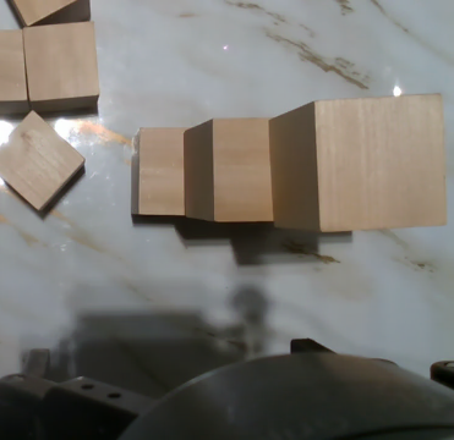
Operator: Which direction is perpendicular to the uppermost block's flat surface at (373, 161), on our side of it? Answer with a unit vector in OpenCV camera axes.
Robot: [0.31, 0.04, -0.95]
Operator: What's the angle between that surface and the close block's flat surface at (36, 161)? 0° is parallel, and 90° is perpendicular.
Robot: 5°
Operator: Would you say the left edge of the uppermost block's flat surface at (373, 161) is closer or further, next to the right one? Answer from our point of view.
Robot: Closer
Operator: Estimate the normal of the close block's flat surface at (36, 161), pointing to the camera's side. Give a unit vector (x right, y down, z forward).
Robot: [0.23, 0.06, -0.97]
